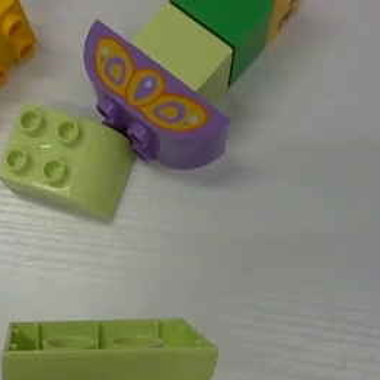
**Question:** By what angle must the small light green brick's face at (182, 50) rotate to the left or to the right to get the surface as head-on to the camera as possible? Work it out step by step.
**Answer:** Normal (right, down, forward): (-0.01, -0.28, -0.96)
Result: Turn it to the right by 2°

